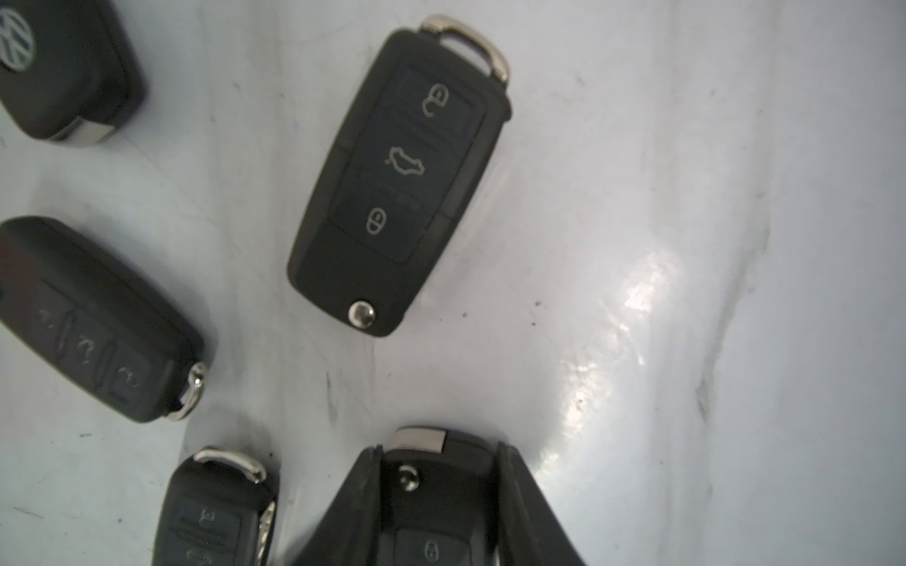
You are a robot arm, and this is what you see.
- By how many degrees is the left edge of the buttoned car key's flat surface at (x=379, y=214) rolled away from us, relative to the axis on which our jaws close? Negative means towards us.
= 6
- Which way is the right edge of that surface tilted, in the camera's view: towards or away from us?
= Towards us
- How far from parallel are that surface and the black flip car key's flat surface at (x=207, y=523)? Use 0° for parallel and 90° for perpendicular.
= 5°
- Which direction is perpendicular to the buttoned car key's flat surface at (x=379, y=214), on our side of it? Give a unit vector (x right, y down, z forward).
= (-0.07, 0.22, -0.97)
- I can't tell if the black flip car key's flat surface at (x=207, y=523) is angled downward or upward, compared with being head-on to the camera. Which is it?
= Downward
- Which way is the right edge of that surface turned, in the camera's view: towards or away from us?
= Towards us
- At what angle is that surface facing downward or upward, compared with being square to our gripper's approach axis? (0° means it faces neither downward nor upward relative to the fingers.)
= Upward by 18°
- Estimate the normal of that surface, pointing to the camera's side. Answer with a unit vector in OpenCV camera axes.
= (-0.08, 0.14, -0.99)
